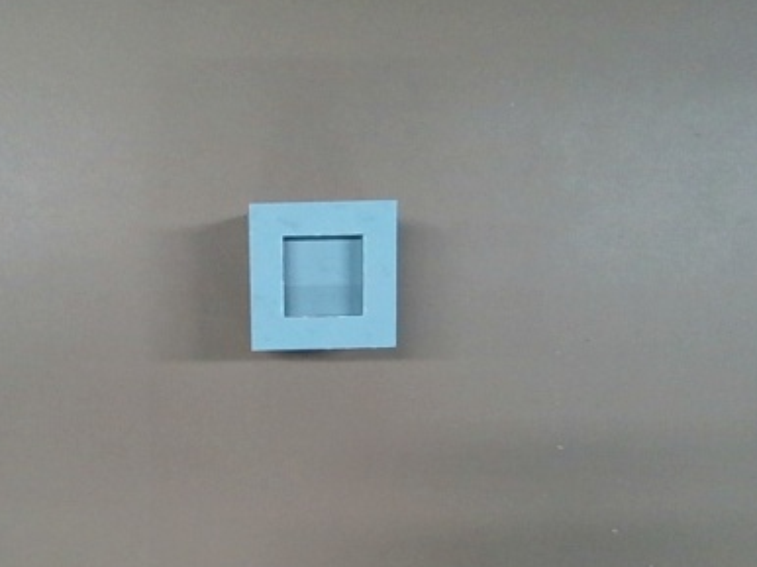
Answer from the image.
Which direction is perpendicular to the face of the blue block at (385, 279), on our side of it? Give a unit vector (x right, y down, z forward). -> [0.21, 0.05, -0.98]
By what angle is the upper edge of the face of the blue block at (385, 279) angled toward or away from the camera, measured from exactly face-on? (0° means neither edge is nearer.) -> toward by 3°
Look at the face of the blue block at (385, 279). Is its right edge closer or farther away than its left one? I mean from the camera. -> farther away
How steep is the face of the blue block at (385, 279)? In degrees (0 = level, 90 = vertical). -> 2°
